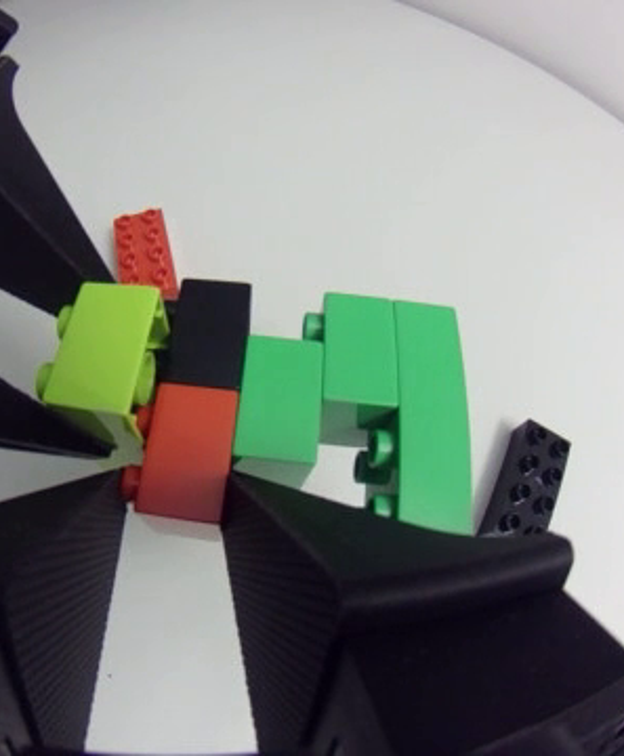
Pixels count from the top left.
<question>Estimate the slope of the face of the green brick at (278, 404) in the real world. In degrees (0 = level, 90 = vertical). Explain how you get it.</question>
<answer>Normal (right, down, forward): x=0.13, y=-0.46, z=-0.88
Up: x=0.11, y=-0.42, z=-0.90
Result: 3 degrees.</answer>
